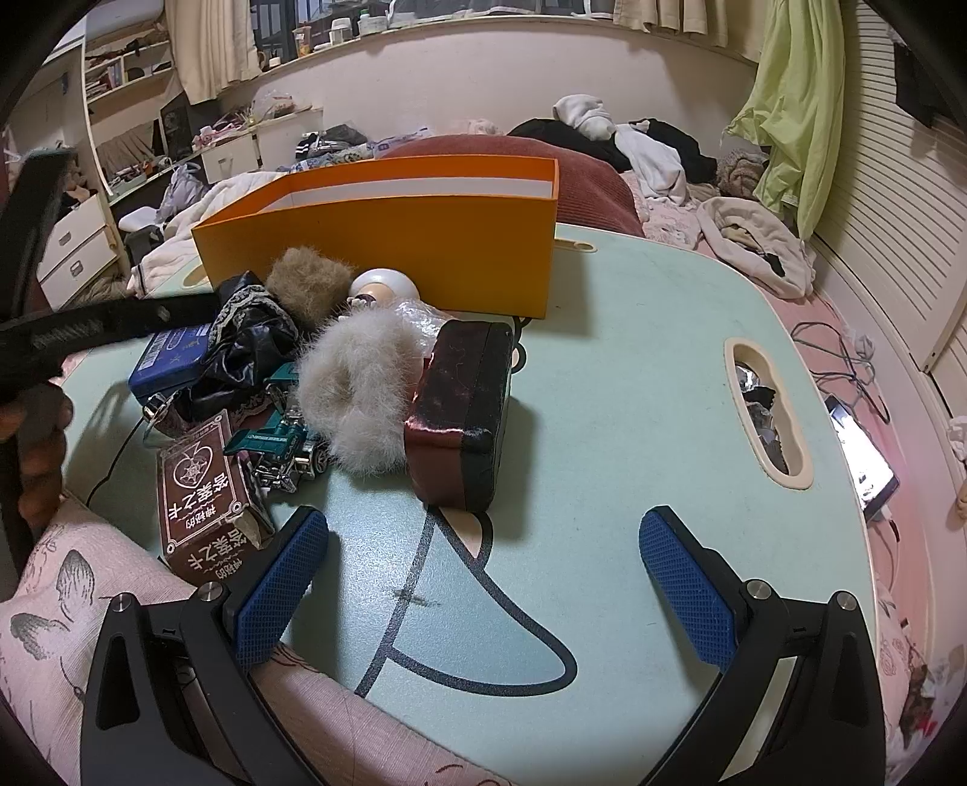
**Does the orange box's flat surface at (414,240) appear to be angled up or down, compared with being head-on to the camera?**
down

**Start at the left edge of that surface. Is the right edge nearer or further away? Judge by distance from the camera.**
nearer

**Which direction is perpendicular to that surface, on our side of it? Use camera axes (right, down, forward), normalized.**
[-0.17, 0.71, -0.68]

